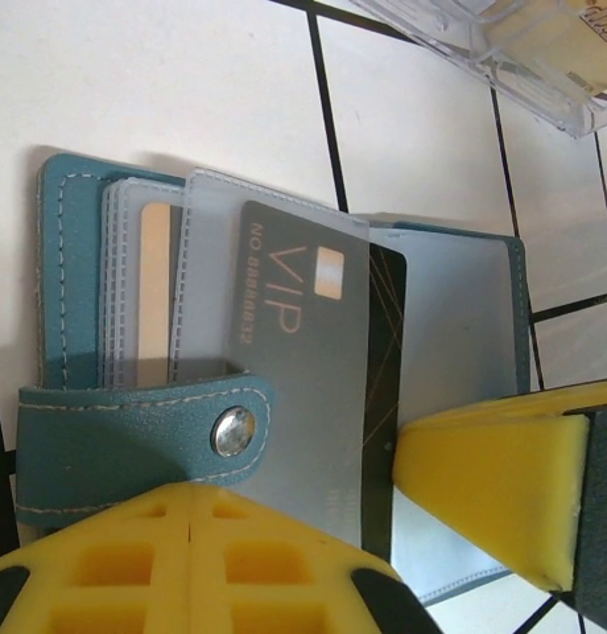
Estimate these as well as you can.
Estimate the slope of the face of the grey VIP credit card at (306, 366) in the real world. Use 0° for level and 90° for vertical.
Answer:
2°
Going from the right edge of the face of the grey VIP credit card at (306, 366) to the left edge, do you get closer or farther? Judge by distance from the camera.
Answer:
closer
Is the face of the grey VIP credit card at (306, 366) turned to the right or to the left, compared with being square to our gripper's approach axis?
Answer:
to the right
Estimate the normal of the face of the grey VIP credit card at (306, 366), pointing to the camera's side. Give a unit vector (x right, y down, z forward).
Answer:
x=0.70, y=-0.08, z=-0.71
